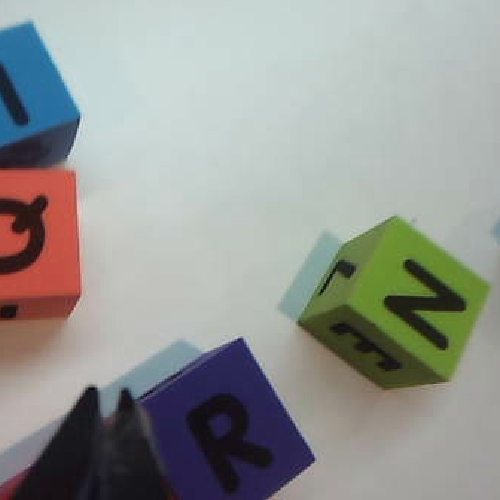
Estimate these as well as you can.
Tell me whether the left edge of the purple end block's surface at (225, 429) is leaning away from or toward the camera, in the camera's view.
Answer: Toward the camera.
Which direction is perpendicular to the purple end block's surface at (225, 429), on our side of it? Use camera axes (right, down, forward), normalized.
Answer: [0.34, -0.26, -0.90]
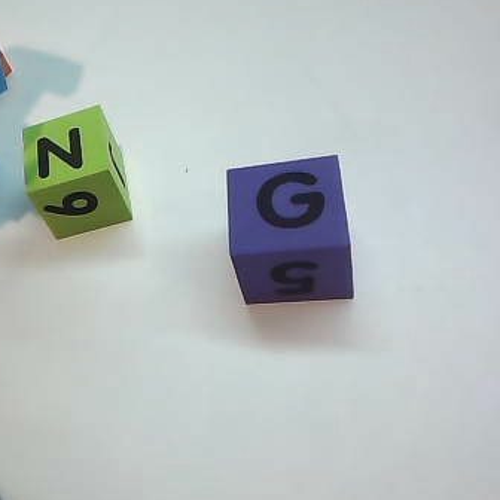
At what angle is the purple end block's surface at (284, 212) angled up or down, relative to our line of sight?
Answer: Up by 34 degrees.
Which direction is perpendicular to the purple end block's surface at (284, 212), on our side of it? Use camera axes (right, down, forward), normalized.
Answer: [-0.13, -0.51, -0.85]
